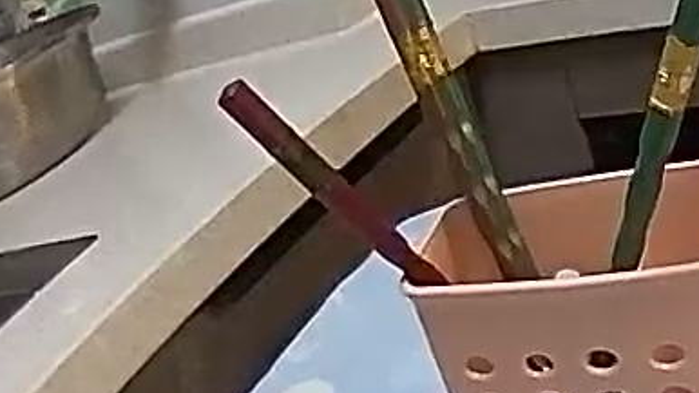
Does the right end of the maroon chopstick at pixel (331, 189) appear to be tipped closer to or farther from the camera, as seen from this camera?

farther from the camera

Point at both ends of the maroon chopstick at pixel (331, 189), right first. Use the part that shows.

(441, 291) and (224, 85)

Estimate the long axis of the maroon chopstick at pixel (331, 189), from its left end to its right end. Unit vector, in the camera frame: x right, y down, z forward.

[0.67, 0.61, 0.43]

